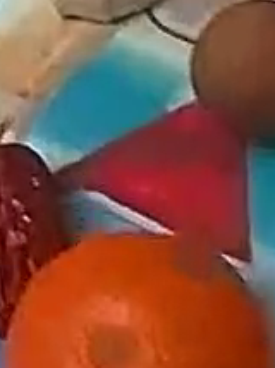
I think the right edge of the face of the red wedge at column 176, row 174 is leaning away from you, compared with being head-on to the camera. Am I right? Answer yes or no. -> No
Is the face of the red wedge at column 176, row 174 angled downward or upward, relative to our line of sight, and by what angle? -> 32 deg up
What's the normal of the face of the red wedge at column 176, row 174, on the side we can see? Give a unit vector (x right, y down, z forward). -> x=-0.16, y=-0.51, z=-0.84
